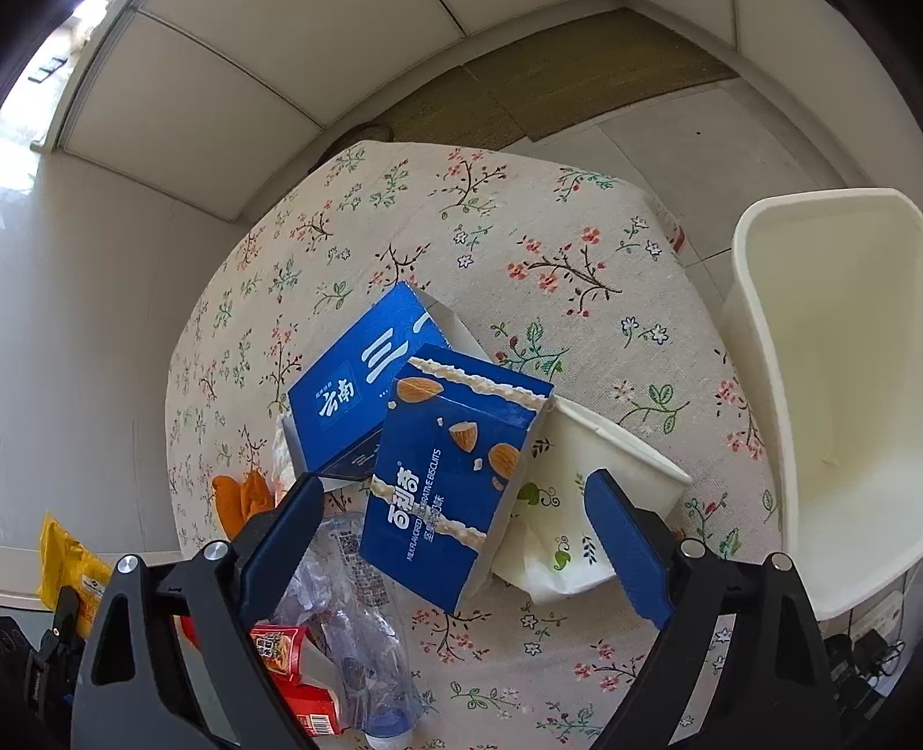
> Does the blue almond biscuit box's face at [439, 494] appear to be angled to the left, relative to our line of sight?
Yes.
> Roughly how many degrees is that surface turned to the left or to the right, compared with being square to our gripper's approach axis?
Left by 29 degrees.
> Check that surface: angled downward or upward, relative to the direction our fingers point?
Up.
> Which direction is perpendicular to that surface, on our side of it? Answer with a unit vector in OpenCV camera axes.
[-0.45, 0.04, -0.89]
